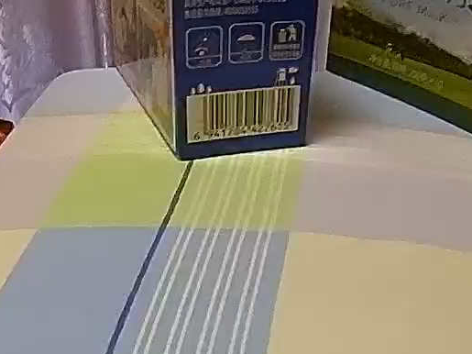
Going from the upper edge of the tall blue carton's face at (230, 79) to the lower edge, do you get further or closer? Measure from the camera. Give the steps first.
Normal (right, down, forward): (0.31, 0.45, -0.84)
Result: further
